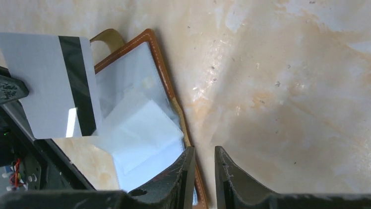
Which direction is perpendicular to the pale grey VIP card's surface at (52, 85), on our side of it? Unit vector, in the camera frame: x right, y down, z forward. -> x=0.19, y=0.42, z=-0.89
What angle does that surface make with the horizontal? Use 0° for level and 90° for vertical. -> 51 degrees
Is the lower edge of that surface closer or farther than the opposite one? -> farther
